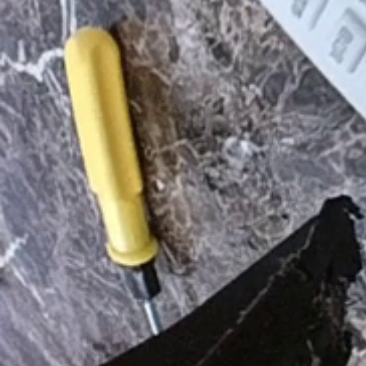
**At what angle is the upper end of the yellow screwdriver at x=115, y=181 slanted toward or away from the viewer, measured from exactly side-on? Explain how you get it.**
Ends: upper x=87, y=28; lower x=159, y=332
Axis, lower to upper (right, down, forward): (-0.15, -0.86, -0.50)
Result: 30 degrees toward the viewer

